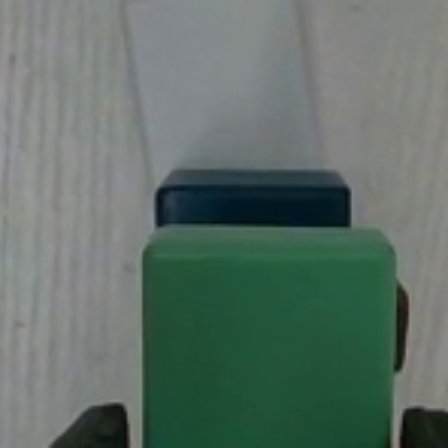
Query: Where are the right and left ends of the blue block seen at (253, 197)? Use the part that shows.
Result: (350, 200) and (155, 195)
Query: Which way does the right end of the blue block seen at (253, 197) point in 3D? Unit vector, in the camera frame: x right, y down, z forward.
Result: [1.00, 0.03, 0.03]
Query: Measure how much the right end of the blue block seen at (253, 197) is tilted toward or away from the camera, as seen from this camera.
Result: Away from the camera by 3°
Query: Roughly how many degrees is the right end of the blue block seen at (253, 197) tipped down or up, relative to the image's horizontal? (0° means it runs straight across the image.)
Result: Down by 2°
